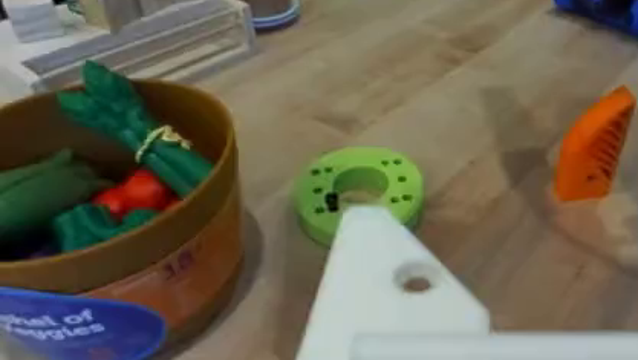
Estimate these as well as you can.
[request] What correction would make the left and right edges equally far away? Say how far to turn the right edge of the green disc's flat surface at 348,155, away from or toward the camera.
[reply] turn it away from the camera by 6°
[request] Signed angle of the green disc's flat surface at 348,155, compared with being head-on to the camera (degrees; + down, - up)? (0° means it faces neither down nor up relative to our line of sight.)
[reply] -50
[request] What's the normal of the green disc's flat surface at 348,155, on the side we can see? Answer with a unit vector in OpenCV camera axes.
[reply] x=-0.11, y=-0.73, z=-0.67
